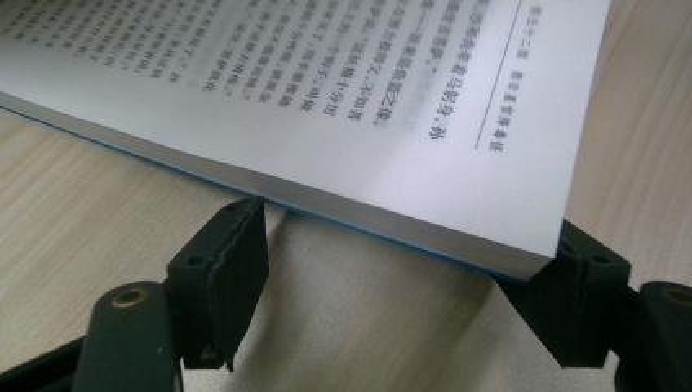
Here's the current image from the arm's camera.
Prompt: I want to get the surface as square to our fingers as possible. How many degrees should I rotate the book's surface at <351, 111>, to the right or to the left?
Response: Turn it right by 10°

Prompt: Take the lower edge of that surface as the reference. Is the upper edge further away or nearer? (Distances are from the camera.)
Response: Further away

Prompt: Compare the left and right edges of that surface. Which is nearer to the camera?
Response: Right

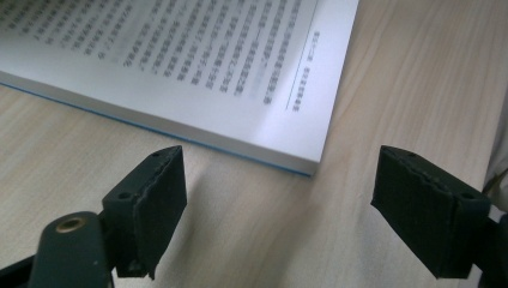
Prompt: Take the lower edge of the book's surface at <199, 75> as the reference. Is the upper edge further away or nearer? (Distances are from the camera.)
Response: Further away

